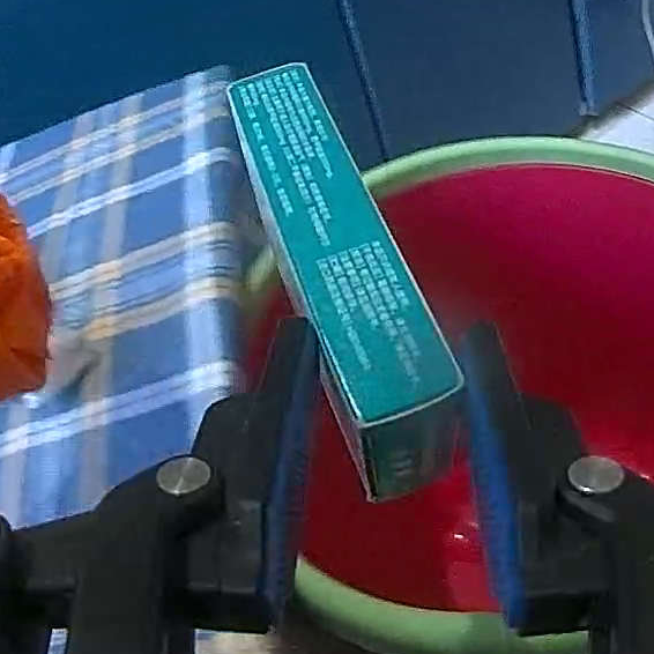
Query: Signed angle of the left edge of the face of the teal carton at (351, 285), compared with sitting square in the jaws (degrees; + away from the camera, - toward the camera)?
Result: 2
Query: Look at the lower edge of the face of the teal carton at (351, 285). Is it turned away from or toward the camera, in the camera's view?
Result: toward
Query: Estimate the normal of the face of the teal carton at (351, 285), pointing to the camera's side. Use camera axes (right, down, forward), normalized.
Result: (-0.10, -0.49, -0.86)
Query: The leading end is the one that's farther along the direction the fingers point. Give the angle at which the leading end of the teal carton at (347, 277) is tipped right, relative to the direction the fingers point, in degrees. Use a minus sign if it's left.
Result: -24
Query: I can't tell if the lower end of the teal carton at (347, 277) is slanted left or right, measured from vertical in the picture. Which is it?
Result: right
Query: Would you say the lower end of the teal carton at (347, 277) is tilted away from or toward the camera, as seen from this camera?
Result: toward
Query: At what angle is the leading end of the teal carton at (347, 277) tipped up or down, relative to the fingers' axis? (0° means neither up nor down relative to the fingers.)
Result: up by 33°
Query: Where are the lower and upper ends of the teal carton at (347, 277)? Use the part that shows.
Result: (434, 484) and (265, 68)
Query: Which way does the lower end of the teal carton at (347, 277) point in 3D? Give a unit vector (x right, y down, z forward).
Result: (0.30, 0.82, -0.48)
